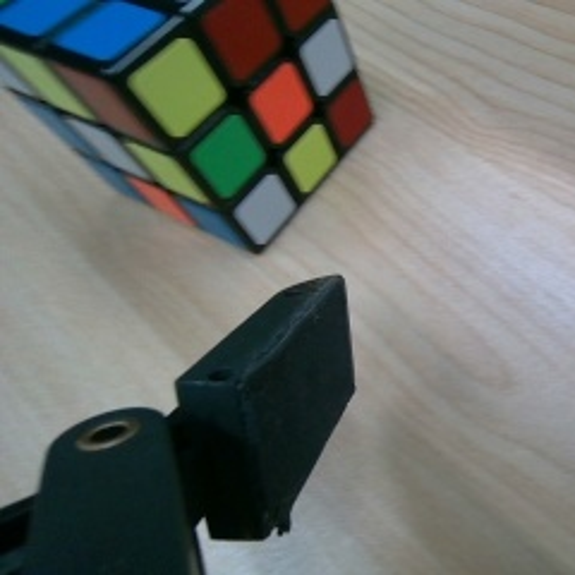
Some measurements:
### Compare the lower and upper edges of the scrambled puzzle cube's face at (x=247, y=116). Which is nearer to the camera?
Upper

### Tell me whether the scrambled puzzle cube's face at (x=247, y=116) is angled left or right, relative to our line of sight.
Right

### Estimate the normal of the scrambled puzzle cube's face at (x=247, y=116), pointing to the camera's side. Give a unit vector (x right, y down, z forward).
[0.69, 0.37, -0.62]

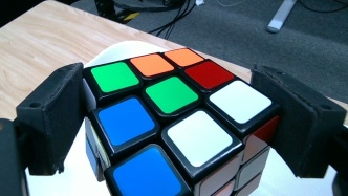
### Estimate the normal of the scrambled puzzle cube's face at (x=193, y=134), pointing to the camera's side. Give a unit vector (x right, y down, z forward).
[0.08, -0.67, -0.74]

